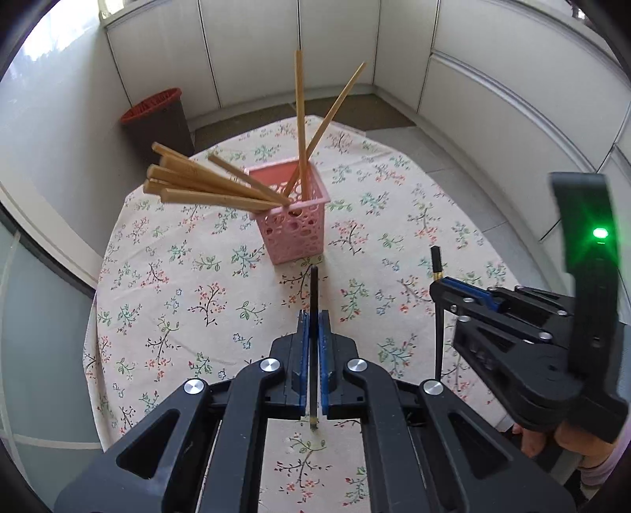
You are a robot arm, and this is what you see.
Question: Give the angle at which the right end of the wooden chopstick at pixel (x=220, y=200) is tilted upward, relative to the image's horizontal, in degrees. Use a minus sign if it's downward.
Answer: -7

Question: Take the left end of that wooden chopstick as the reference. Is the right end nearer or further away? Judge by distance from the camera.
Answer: further away

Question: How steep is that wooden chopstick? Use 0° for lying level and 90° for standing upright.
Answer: 50 deg

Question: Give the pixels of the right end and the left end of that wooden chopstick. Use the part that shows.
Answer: (x=280, y=208) and (x=160, y=194)

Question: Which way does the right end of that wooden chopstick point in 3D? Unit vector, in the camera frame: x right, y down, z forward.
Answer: (0.29, -0.11, 0.95)

